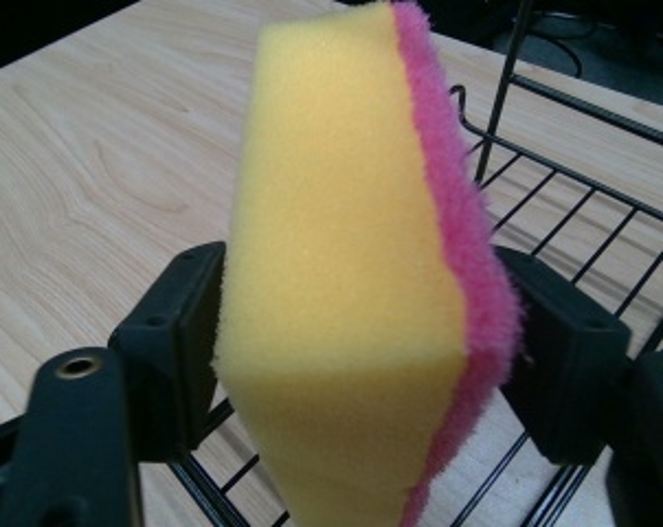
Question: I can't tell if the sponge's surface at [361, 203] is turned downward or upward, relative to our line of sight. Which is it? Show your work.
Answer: Normal (right, down, forward): [-0.14, -0.59, -0.79]
Result: upward

